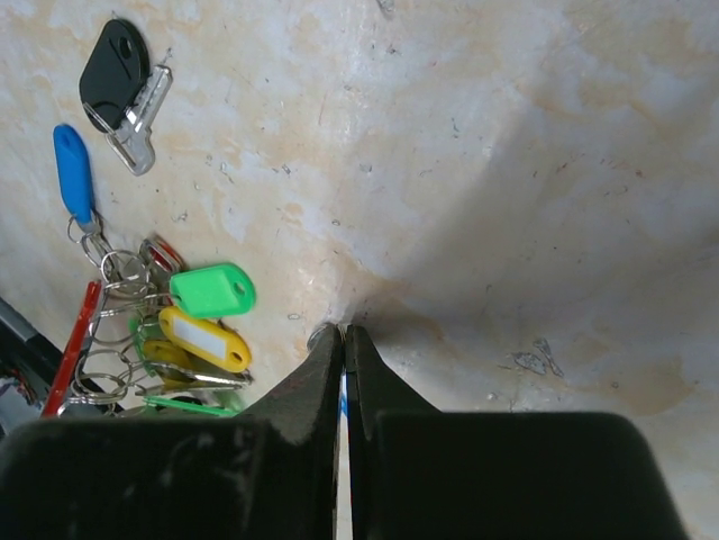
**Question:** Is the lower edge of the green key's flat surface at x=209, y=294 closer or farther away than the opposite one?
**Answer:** Farther away

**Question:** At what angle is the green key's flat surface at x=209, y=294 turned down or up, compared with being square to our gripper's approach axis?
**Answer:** Up by 19°

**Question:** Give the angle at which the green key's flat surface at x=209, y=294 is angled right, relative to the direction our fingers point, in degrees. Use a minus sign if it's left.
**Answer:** -28

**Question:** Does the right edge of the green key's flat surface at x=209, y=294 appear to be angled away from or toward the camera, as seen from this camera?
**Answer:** Toward the camera

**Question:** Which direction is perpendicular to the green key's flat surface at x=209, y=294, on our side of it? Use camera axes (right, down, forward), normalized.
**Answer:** (-0.44, 0.45, -0.78)

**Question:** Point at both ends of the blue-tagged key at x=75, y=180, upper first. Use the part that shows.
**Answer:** x=66, y=125 and x=84, y=232

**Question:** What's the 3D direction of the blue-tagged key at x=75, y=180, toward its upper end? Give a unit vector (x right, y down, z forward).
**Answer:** (0.21, -0.80, -0.56)

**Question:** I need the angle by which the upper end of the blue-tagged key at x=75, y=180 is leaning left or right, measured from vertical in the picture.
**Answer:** Left by 10°

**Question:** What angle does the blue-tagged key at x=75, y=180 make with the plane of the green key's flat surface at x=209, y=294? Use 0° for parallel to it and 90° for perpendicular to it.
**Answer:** 1°

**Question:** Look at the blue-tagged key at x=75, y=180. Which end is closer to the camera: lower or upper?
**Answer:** The upper end

